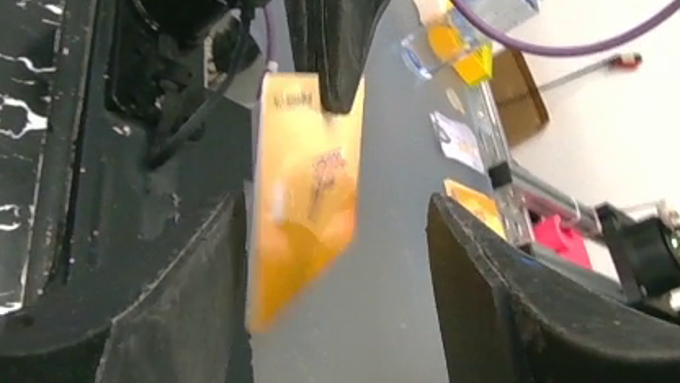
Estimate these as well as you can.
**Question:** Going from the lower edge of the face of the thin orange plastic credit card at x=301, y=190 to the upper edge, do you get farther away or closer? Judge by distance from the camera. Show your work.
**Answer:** Normal (right, down, forward): x=0.93, y=0.10, z=-0.36
Result: Closer

